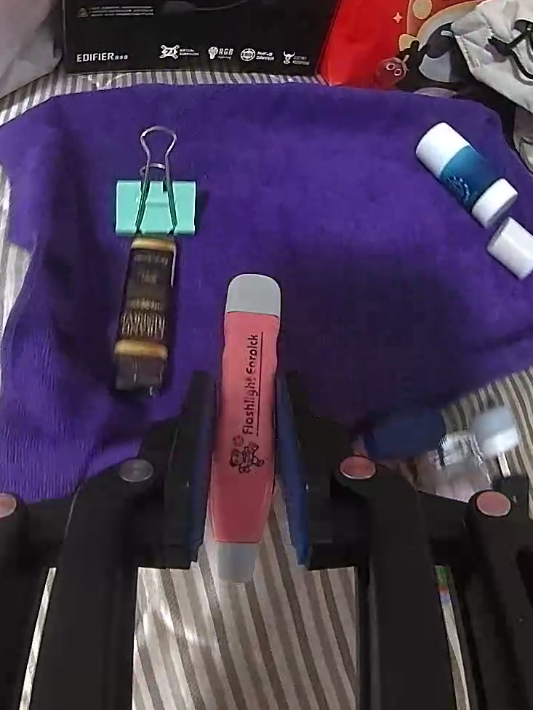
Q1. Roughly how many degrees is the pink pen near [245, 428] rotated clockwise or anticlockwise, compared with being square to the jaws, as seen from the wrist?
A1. 6 degrees clockwise.

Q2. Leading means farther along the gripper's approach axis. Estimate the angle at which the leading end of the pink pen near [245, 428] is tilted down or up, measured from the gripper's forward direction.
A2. 49 degrees up.

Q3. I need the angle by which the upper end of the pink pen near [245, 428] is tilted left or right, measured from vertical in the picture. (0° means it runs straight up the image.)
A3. 5 degrees right.

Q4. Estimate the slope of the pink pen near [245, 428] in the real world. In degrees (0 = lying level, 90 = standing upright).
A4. 8 degrees.

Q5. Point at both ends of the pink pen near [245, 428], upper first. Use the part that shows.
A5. [257, 274] and [232, 581]

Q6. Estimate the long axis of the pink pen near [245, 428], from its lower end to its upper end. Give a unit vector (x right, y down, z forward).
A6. x=0.06, y=-0.96, z=0.26

